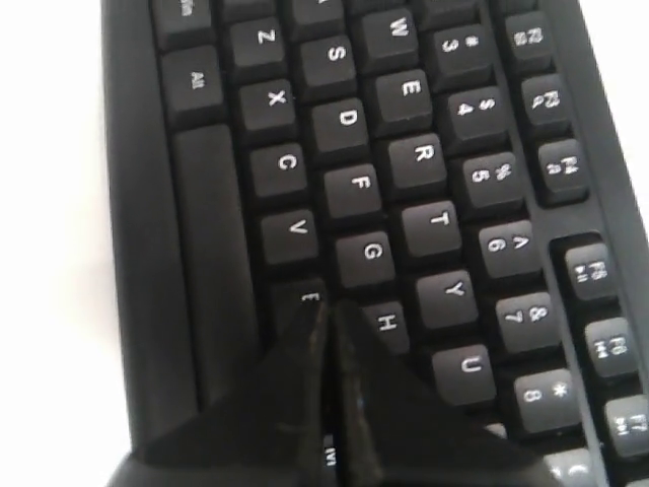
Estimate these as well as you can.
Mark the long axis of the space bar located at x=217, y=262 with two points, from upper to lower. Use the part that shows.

x=203, y=127 and x=231, y=401

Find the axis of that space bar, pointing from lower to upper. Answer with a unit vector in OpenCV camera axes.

(-0.14, -0.98, 0.14)

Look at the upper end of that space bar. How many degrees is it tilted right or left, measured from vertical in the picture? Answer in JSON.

{"direction": "left", "degrees": 6}

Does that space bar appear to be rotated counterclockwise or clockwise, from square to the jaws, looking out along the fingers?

counterclockwise

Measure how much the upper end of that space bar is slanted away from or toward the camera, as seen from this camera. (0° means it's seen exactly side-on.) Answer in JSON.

{"direction": "away", "degrees": 8}

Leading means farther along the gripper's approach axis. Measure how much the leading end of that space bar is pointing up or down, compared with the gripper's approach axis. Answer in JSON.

{"direction": "up", "degrees": 59}

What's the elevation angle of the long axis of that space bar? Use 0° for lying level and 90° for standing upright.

0 degrees

